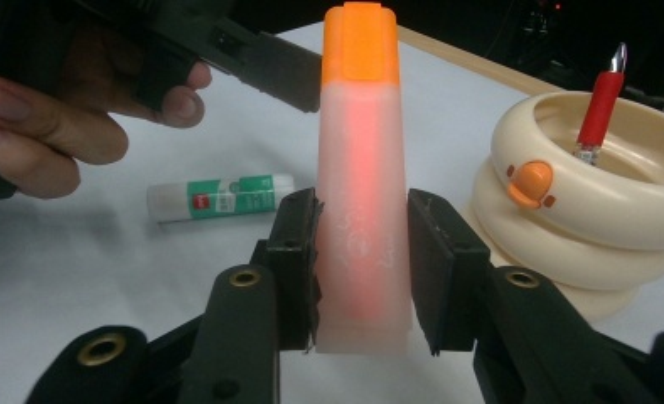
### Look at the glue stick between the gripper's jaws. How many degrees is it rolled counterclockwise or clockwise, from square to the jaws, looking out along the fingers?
0°

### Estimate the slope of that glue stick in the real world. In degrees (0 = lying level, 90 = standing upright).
29°

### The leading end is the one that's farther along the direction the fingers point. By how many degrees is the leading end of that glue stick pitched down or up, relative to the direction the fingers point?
55° up

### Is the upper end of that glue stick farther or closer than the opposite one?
farther

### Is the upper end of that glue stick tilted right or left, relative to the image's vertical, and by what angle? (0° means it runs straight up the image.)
2° left

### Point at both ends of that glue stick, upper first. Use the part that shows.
(x=358, y=3) and (x=369, y=353)

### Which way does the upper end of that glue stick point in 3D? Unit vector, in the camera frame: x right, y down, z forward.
x=0.00, y=-0.96, z=0.28

